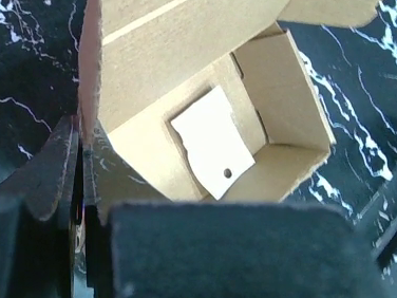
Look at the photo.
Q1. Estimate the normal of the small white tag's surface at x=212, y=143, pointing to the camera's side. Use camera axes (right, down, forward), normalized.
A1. [0.59, 0.07, -0.81]

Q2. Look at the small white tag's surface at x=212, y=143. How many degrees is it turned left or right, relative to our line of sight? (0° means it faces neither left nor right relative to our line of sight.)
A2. 38 degrees right.

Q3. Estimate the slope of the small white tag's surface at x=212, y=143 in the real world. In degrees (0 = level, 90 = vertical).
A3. 9 degrees.

